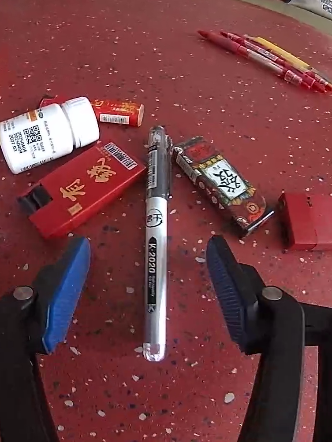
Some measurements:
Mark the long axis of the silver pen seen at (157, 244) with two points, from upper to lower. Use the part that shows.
(159, 125) and (153, 362)
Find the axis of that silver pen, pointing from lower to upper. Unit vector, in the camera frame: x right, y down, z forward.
x=0.00, y=-0.92, z=0.40
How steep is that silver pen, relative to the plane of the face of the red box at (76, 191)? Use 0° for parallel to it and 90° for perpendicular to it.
4 degrees
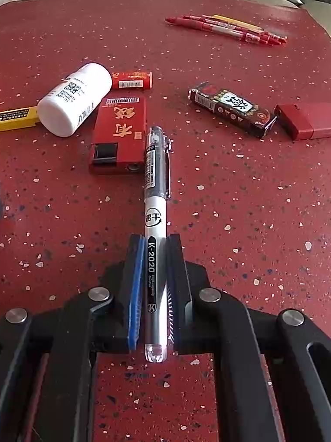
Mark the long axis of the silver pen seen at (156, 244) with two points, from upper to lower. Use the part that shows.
(156, 126) and (156, 362)
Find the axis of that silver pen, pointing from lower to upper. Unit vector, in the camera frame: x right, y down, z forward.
x=-0.02, y=-0.86, z=0.51
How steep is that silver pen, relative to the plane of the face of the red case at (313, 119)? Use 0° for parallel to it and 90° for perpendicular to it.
2 degrees
